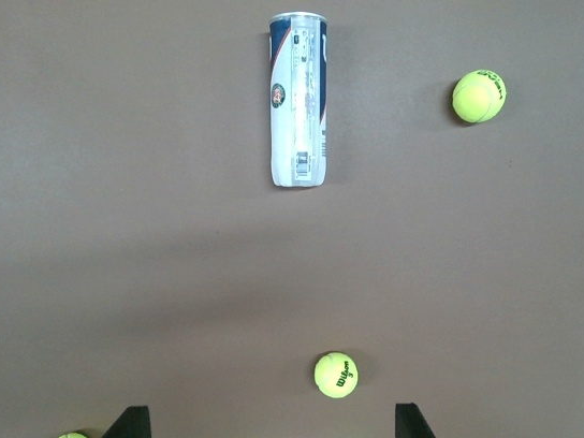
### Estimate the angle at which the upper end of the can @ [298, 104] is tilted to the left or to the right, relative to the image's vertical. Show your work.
Ends: upper [299, 12]; lower [298, 186]
Result: 0°

